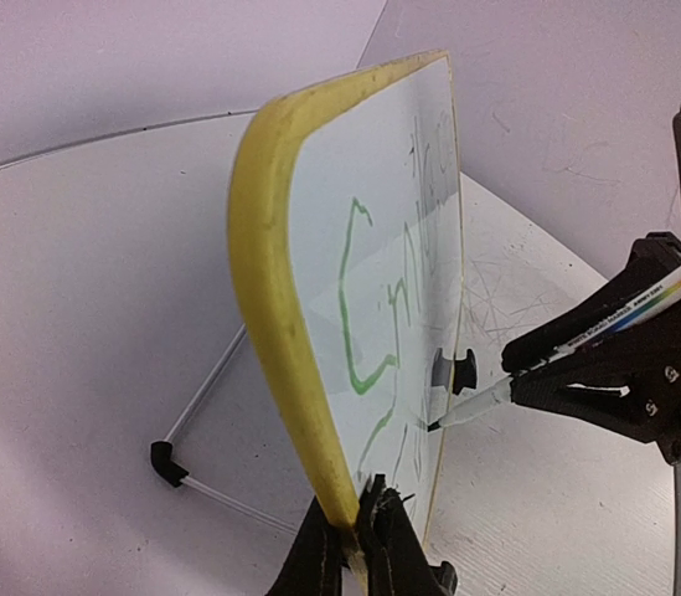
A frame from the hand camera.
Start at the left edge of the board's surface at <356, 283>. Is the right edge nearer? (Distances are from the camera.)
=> no
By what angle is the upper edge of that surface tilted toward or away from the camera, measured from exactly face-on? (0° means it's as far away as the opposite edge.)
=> 1 deg toward
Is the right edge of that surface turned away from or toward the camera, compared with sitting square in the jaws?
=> away
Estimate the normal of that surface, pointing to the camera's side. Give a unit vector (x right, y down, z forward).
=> [0.94, 0.01, -0.35]
